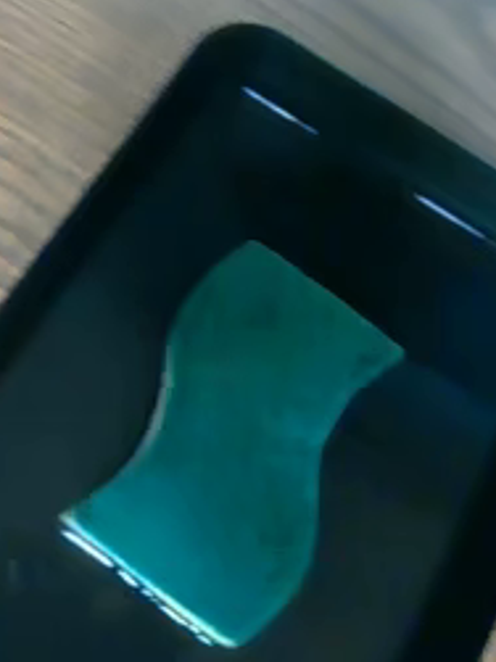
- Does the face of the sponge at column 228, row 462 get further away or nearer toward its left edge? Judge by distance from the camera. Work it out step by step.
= Normal (right, down, forward): [0.21, -0.20, -0.96]
Result: nearer
